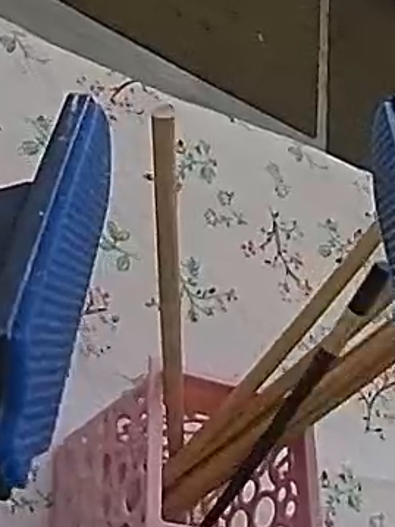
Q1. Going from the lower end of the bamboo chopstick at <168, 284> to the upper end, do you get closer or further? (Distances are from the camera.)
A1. closer

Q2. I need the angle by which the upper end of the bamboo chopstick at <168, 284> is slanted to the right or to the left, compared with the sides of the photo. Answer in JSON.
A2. {"direction": "left", "degrees": 2}

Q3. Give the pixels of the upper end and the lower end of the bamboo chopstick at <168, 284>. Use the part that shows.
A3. <163, 109> and <176, 458>

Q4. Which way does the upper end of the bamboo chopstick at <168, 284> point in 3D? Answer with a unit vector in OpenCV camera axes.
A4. (-0.01, -0.83, -0.56)

